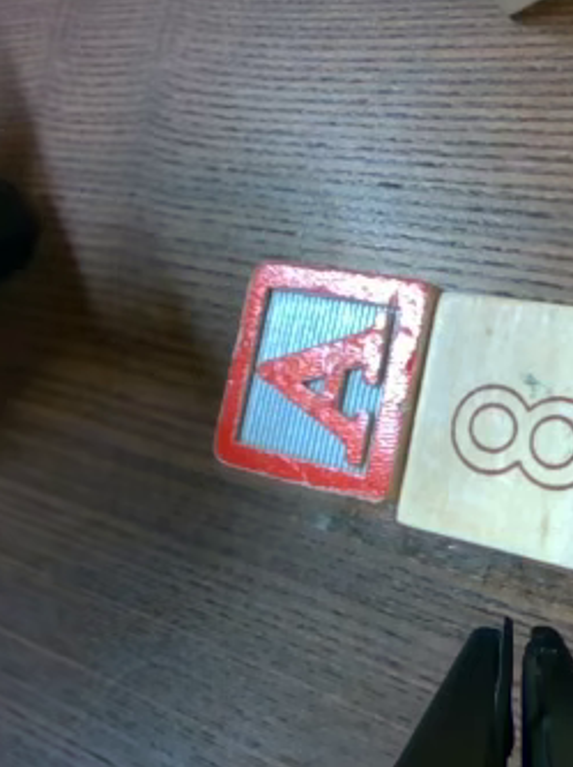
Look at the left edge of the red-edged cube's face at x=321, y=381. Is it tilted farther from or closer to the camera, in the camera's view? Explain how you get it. Normal (right, down, forward): [-0.62, -0.11, -0.77]
Result: farther from the camera
